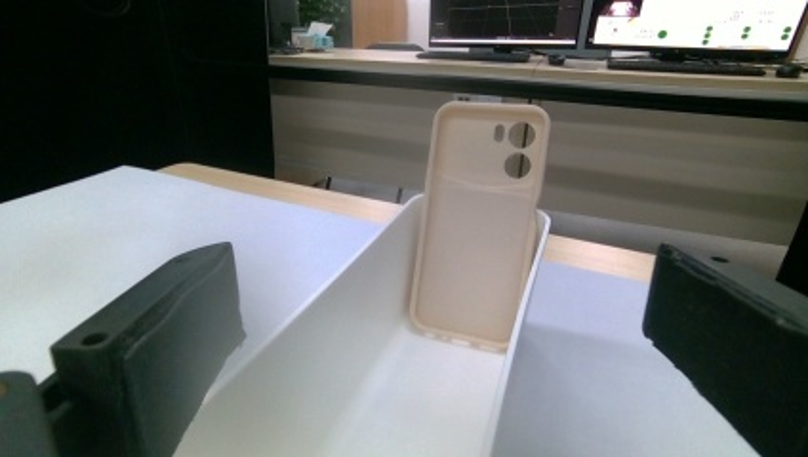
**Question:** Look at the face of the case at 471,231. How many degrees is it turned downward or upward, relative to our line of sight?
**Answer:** 3° downward.

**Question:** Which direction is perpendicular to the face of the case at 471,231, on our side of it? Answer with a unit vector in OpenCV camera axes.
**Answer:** (-0.30, 0.05, -0.95)

